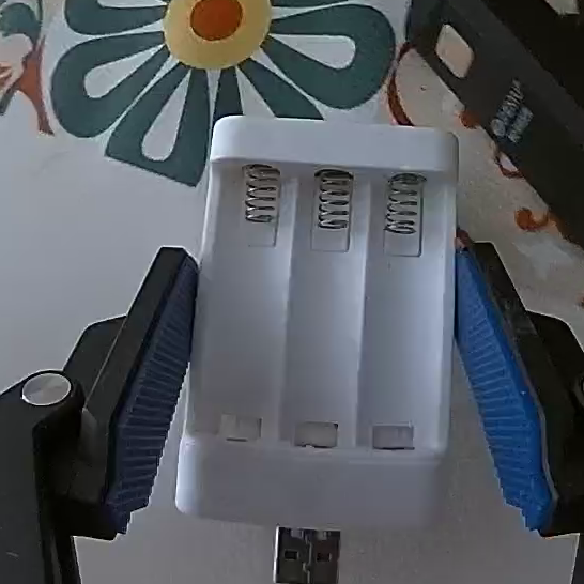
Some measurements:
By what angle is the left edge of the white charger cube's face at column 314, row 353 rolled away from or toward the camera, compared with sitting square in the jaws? 0 degrees
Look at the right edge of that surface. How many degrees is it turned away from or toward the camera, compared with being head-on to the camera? toward by 1 degree
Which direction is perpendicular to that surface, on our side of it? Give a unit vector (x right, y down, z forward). [-0.04, -0.13, -0.99]
